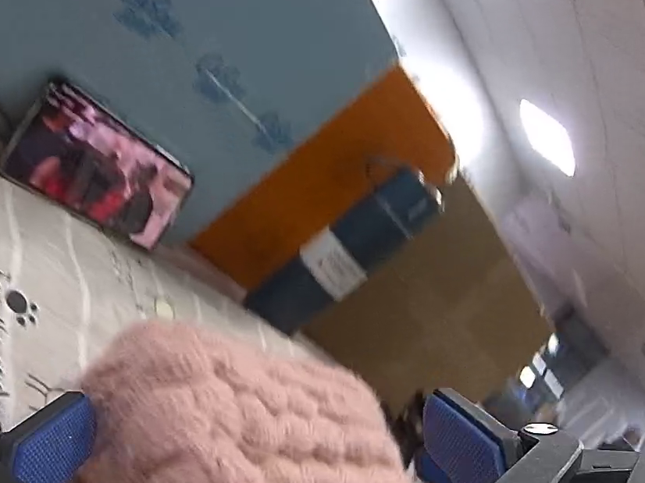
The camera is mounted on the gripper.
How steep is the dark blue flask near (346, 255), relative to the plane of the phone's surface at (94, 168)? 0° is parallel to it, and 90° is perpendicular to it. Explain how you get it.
Ends: left (262, 327); right (429, 182)
Axis, right to left (right, down, forward): (-0.75, 0.65, 0.09)
Other normal: (0.78, 0.34, -0.52)
Result: 24°
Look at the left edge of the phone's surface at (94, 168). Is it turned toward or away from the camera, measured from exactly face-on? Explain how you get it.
Normal (right, down, forward): (0.78, 0.34, -0.52)
Result: Toward the camera
